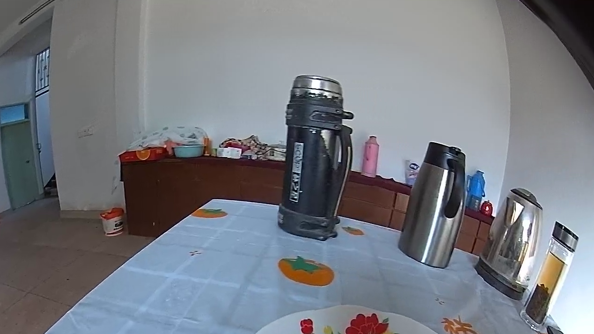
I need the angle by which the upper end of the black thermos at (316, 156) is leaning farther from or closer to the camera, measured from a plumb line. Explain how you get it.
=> Ends: upper (317, 75); lower (309, 239)
Axis, lower to upper (right, down, forward): x=0.07, y=-1.00, z=-0.07
Up: x=0.11, y=-0.99, z=-0.11
Result: 2° farther.
